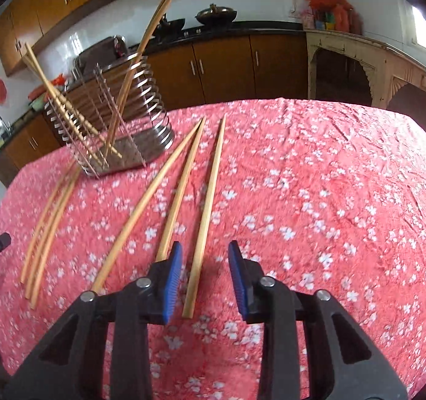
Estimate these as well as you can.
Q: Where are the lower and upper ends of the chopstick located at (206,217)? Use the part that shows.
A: (186,318) and (224,115)
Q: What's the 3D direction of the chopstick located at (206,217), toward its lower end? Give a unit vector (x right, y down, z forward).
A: [-0.13, 0.77, -0.62]
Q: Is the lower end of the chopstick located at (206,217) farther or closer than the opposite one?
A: Closer
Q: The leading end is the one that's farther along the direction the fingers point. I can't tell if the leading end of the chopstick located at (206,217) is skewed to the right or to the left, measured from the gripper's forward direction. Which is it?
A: Right
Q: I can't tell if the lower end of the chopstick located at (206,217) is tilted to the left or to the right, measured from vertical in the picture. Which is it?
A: Left
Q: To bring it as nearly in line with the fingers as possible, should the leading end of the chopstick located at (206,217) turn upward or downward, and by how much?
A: Turn it down by 37 degrees
